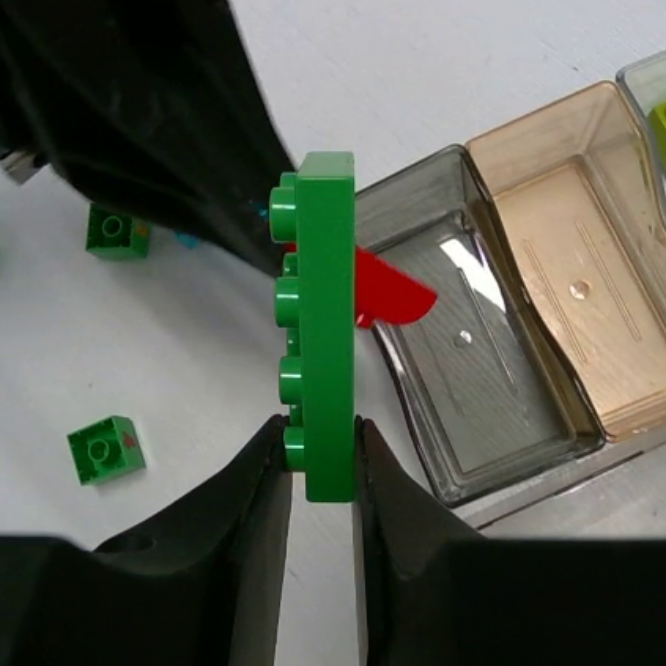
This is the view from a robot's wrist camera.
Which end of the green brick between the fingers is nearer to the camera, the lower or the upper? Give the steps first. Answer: Ends: lower (322, 503); upper (312, 152)
Axis, upper to lower (right, down, forward): (0.01, 0.93, 0.37)
Result: Upper
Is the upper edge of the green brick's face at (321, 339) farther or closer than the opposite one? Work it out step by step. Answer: Normal (right, down, forward): (-0.05, 0.38, -0.92)
Result: Closer
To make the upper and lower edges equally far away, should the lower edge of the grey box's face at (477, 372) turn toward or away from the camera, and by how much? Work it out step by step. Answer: Normal (right, down, forward): (-0.22, -0.19, -0.96)
Result: Turn it 8° away from the camera
